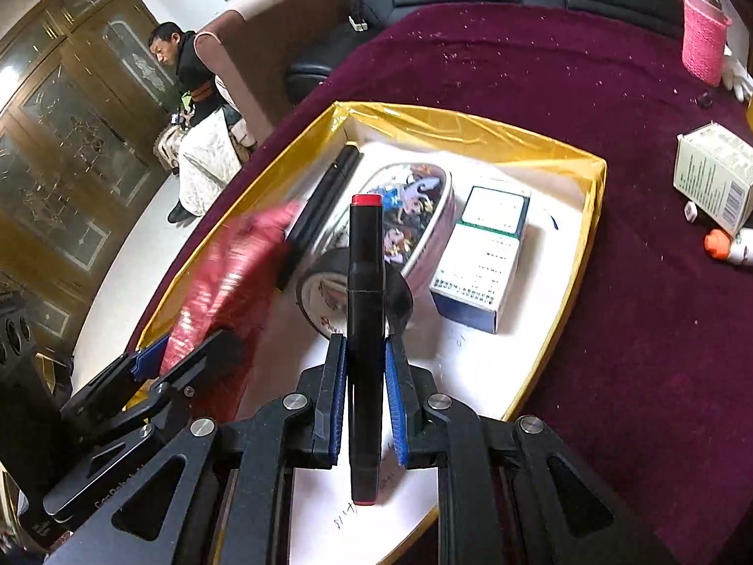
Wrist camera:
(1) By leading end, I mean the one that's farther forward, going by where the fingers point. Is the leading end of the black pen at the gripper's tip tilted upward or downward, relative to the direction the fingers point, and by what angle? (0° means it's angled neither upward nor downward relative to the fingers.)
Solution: 72° up.
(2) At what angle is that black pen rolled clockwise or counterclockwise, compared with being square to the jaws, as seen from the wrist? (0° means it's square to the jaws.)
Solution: 1° CCW.
